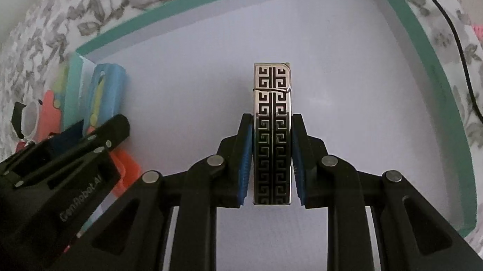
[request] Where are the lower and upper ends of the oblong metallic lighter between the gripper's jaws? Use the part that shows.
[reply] (270,204) and (272,62)
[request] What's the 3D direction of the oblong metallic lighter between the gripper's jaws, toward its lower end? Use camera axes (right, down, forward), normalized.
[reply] x=-0.02, y=1.00, z=0.07
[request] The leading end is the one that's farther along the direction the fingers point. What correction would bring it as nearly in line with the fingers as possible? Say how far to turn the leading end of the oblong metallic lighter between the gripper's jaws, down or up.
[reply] turn it down by 60 degrees
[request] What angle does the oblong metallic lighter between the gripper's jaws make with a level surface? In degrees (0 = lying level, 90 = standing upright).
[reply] 8 degrees
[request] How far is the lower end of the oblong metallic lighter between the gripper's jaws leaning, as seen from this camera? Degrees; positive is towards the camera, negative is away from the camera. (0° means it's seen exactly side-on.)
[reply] -4
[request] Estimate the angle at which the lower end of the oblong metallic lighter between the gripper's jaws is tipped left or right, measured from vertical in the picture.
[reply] left by 1 degree
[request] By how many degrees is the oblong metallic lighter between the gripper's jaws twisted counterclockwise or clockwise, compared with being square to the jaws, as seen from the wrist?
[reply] clockwise by 1 degree
